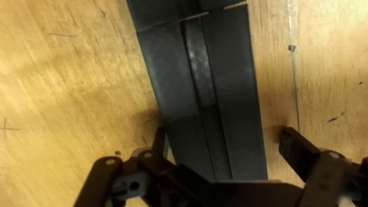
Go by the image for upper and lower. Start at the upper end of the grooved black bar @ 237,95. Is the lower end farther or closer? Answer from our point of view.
farther
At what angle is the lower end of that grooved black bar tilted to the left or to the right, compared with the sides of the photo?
right by 9 deg
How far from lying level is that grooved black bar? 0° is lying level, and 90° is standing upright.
1 deg
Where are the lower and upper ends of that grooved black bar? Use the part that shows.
250,180 and 223,9
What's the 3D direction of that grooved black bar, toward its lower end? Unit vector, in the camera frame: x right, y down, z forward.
[0.24, 0.91, 0.34]
